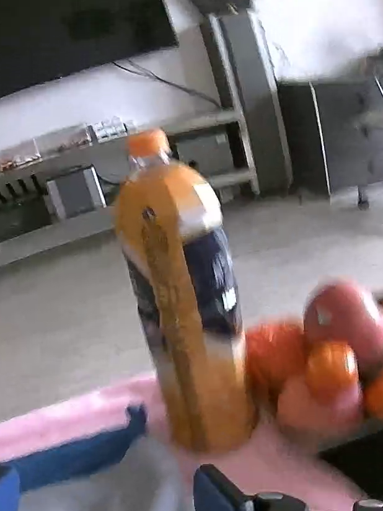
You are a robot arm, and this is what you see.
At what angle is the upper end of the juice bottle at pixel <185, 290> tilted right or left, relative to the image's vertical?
Left by 12 degrees.

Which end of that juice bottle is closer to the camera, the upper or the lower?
The upper end.

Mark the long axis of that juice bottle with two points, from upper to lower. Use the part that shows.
<146, 131> and <216, 451>

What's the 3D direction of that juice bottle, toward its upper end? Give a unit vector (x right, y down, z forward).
[-0.19, -0.93, -0.31]

